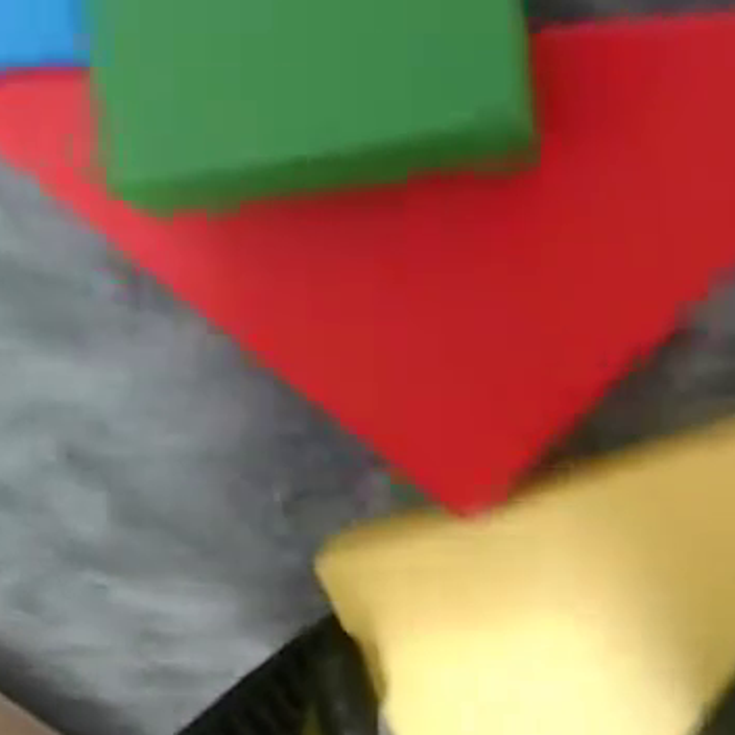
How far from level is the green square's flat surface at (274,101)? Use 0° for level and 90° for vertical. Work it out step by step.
Normal (right, down, forward): (-0.20, 0.09, -0.98)
Up: (-0.18, 0.28, -0.94)
Result: 11°
